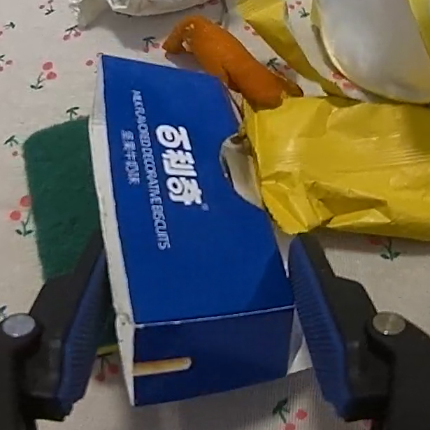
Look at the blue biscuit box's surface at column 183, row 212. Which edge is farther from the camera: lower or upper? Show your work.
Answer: Normal (right, down, forward): (0.43, -0.48, -0.76)
Result: Upper
